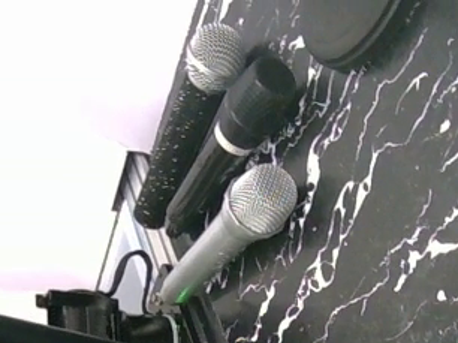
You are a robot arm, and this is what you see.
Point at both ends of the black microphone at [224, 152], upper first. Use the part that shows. [284, 63] and [170, 236]
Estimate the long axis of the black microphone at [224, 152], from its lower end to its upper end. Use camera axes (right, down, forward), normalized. [0.37, -0.51, -0.78]
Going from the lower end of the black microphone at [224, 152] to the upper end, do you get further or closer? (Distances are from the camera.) Closer.
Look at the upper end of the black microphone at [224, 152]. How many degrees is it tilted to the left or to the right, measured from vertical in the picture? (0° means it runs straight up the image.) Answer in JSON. {"direction": "right", "degrees": 33}
